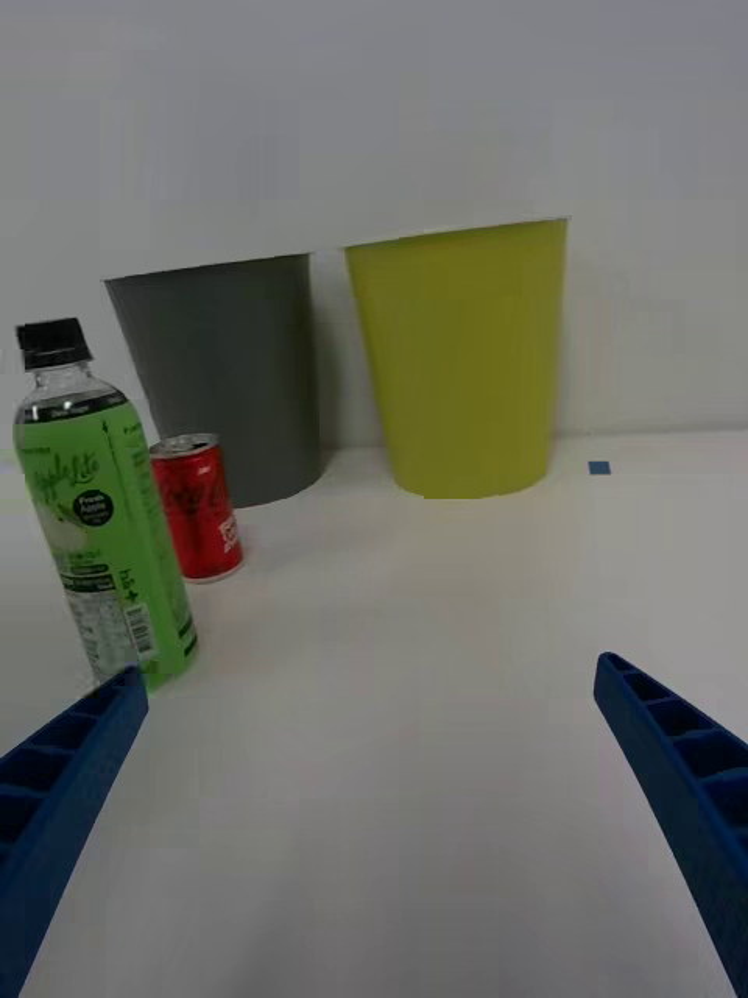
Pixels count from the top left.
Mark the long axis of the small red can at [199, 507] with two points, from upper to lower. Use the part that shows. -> [181, 436] and [217, 578]
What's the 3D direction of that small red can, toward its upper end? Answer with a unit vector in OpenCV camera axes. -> x=-0.13, y=-0.93, z=-0.35
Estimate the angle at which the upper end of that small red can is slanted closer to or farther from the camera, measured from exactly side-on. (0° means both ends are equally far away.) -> 19° closer
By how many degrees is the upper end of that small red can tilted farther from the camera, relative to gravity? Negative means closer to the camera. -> 2
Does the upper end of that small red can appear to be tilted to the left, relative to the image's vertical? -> yes
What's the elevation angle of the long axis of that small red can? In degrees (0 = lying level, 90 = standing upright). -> 88°
